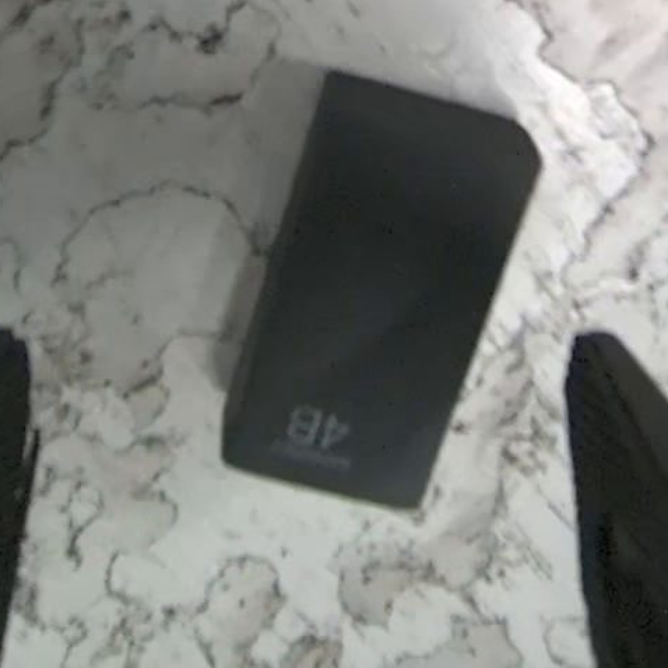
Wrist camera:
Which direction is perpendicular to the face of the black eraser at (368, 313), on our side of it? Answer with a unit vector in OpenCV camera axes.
[0.06, 0.60, -0.80]
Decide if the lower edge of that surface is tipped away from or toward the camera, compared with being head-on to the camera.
Away from the camera
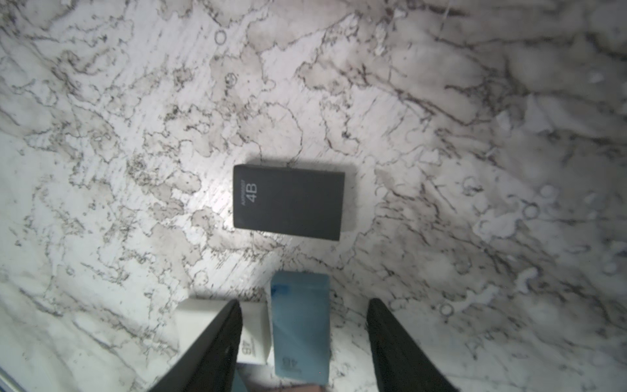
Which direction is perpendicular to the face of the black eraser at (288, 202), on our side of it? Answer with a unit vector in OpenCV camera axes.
[-0.11, 0.23, -0.97]
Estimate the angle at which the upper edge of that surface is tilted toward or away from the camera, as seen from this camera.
Toward the camera by 15°
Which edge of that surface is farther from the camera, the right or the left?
The left edge
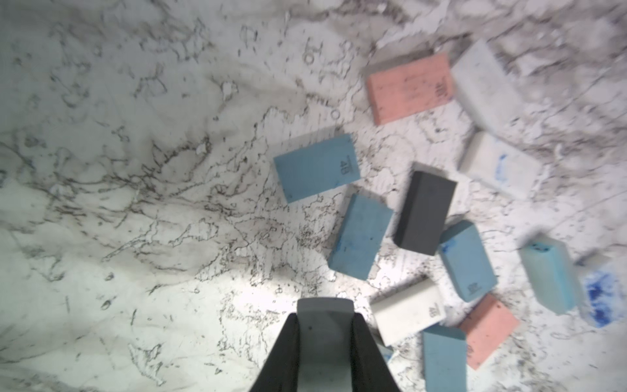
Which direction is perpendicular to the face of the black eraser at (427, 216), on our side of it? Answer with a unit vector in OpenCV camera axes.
[0.08, 0.13, -0.99]
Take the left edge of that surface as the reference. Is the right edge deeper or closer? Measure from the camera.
Deeper
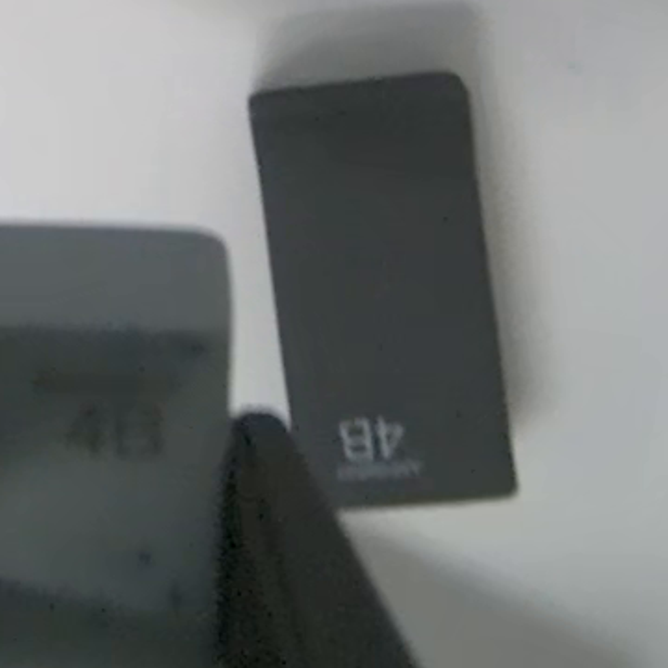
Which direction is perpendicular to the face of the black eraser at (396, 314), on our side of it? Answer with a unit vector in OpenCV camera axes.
[0.12, 0.46, -0.88]
